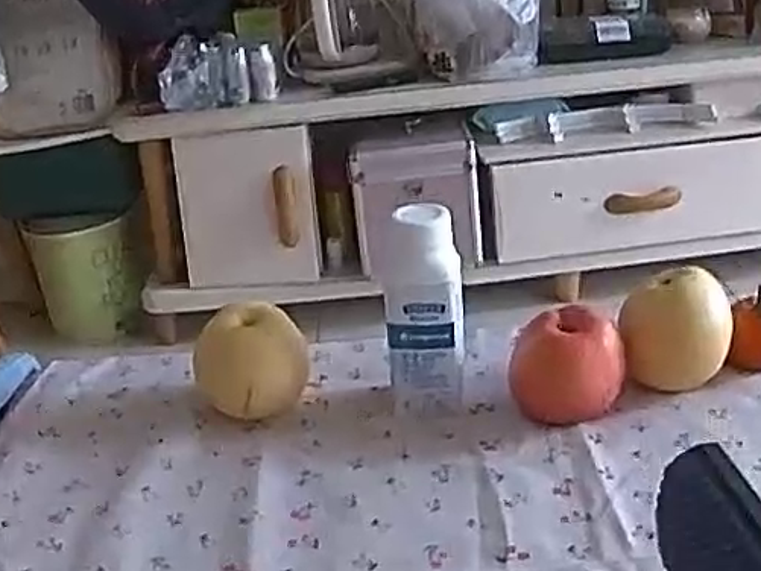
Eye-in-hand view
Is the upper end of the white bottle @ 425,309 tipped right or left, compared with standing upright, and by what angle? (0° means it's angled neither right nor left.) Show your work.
Ends: upper 418,204; lower 430,413
Axis, lower to upper (right, down, forward): [-0.07, -0.95, -0.30]
Up: [-0.09, -0.91, -0.40]
Result: Right by 1°

